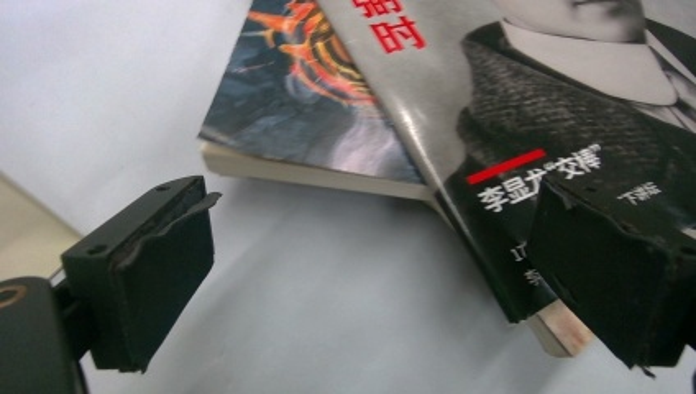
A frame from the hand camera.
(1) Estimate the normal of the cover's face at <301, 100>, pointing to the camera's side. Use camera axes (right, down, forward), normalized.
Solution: (0.16, -0.47, -0.87)
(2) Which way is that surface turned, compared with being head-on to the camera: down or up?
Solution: Up.
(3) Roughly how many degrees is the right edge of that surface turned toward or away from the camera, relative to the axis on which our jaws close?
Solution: 9° away.
